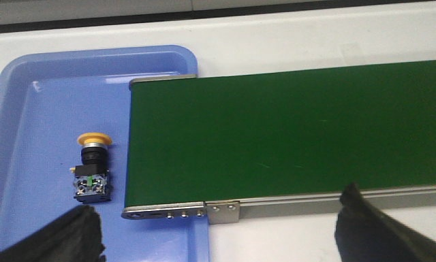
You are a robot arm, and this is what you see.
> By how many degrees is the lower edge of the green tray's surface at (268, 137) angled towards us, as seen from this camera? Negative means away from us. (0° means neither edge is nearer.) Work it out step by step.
Normal (right, down, forward): (-0.03, -0.50, -0.87)
Result: 29
